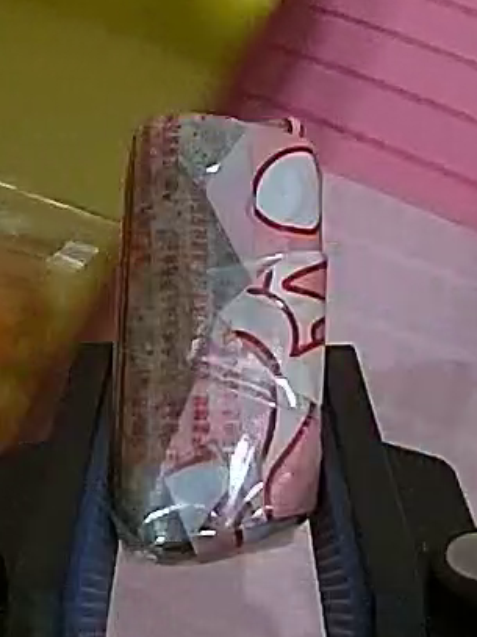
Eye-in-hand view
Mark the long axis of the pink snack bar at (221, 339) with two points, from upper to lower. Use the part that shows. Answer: (228, 115) and (212, 562)
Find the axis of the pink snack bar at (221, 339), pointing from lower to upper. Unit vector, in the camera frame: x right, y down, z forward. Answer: x=0.03, y=-0.96, z=0.28
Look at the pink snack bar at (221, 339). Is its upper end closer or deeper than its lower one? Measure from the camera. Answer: deeper
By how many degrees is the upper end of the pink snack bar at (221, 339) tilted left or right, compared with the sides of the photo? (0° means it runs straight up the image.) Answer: right by 2°
